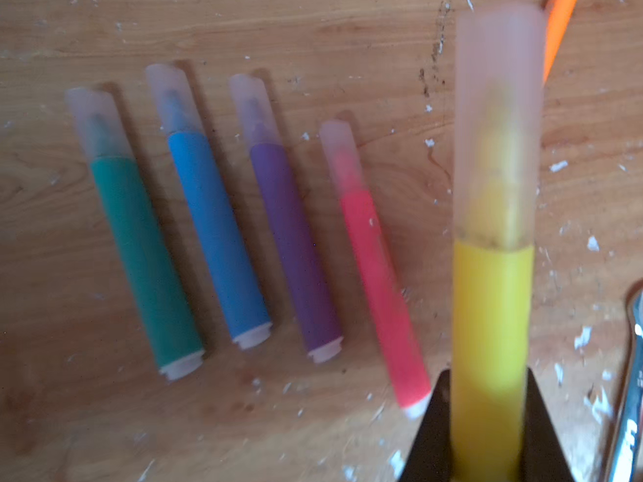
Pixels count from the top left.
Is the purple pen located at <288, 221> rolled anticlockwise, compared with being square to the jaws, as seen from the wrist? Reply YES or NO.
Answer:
YES
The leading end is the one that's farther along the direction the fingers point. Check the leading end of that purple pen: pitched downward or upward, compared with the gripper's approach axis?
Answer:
upward
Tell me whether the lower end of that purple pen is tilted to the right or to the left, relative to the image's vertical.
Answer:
to the right
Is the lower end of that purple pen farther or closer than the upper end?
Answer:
closer
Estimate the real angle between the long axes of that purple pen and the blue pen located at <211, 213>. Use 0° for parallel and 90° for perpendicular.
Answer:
3 degrees
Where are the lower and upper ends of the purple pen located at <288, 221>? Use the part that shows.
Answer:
<330, 358> and <243, 74>
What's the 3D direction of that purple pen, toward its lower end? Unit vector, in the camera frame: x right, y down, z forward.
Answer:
[0.31, 0.93, -0.19]
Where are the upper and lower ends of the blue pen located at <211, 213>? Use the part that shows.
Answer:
<161, 64> and <256, 345>
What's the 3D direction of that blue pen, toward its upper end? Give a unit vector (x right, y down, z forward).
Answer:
[-0.36, -0.91, 0.22]
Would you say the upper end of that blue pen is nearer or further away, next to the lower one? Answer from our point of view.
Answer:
further away
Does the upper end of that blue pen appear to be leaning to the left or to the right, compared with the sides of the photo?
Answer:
to the left
